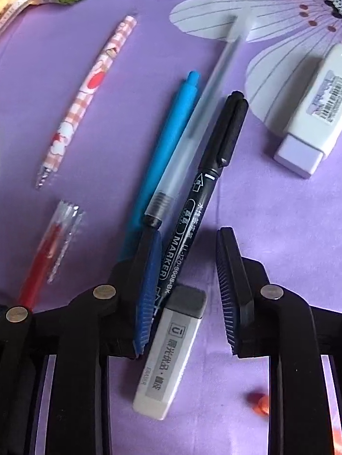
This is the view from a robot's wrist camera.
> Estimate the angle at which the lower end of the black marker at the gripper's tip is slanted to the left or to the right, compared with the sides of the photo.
Left by 22°
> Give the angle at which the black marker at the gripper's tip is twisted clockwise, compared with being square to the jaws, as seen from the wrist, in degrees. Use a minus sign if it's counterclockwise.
25
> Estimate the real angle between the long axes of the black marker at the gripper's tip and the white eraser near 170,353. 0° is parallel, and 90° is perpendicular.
5°
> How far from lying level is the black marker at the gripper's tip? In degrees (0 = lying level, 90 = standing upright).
1°
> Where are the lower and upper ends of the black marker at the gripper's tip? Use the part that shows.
145,330 and 240,91
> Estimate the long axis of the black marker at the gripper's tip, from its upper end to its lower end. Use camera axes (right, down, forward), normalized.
x=-0.38, y=0.92, z=-0.06
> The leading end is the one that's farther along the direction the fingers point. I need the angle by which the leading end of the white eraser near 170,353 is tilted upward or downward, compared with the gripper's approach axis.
Up by 55°
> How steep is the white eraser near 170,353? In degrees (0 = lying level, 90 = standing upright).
1°
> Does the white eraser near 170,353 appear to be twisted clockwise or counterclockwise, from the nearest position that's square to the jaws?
CW
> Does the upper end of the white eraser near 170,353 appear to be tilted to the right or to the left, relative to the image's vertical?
Right
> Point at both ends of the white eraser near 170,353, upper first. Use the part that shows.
192,286 and 146,417
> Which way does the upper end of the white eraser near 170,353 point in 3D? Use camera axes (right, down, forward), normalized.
x=0.31, y=-0.95, z=0.10
